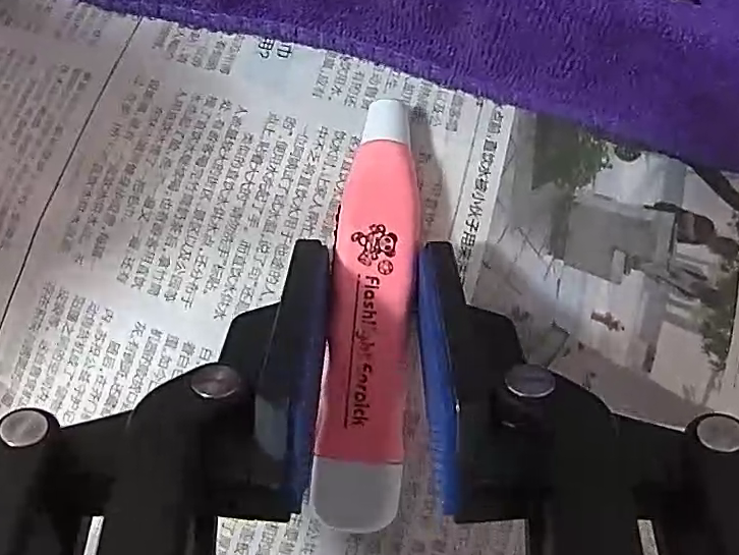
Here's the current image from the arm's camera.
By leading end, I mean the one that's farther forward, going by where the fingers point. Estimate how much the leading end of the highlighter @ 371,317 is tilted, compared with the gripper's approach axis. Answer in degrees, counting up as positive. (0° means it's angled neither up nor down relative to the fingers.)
46
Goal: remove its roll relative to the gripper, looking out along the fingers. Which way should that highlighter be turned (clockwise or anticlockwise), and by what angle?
turn it anticlockwise by 6 degrees
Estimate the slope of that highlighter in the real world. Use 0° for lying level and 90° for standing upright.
0 degrees
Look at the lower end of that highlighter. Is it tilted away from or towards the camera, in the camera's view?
towards
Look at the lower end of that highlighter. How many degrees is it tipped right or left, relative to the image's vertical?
left by 4 degrees
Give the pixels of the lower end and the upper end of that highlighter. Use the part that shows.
354,533 and 387,99
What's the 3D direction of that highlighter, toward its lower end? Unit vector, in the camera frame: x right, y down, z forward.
x=-0.08, y=0.97, z=-0.22
